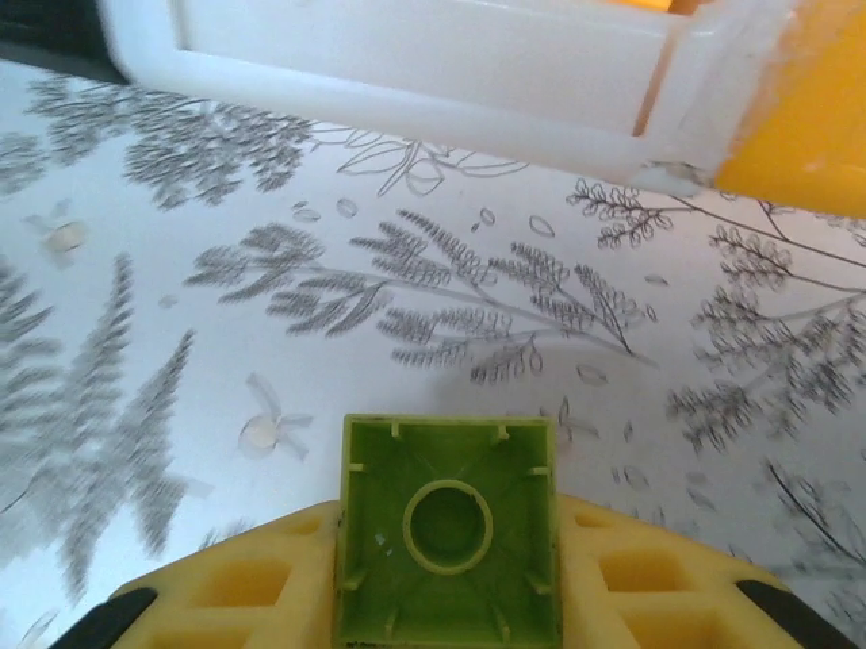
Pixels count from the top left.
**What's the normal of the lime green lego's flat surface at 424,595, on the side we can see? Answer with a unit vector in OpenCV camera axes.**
x=-0.09, y=-0.30, z=-0.95

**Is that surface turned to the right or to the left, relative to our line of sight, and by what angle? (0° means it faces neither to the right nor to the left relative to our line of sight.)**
6 degrees to the left

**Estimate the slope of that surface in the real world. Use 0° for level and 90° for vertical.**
4 degrees

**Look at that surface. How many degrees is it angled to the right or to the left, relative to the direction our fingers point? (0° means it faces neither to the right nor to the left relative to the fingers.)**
6 degrees to the left

